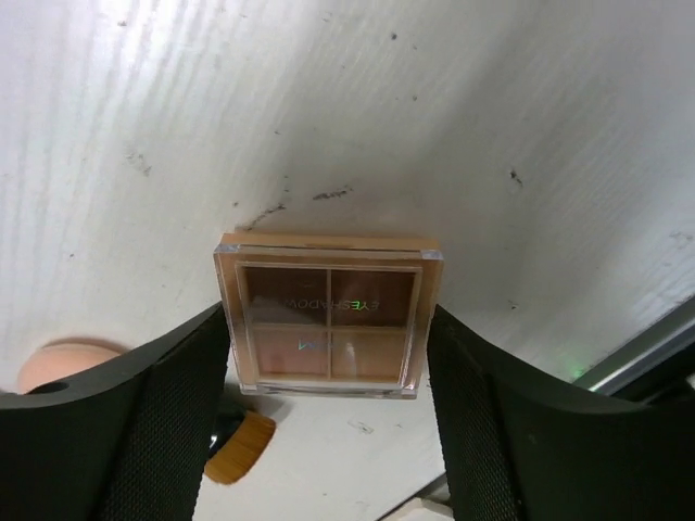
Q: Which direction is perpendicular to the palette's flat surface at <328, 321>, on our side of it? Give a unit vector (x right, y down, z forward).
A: x=-0.03, y=0.53, z=-0.85
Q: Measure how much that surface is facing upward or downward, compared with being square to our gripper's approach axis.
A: Upward by 18 degrees.
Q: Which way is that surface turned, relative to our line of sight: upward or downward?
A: Downward.
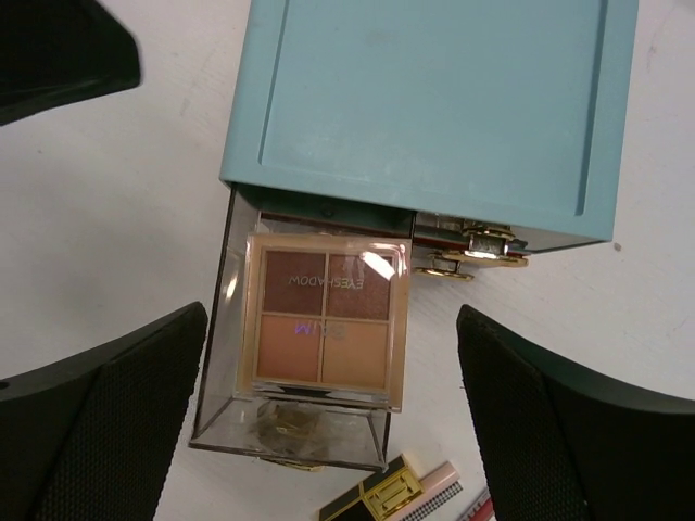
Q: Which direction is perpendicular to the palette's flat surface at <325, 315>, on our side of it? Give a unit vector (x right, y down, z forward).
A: x=-0.12, y=-0.05, z=-0.99
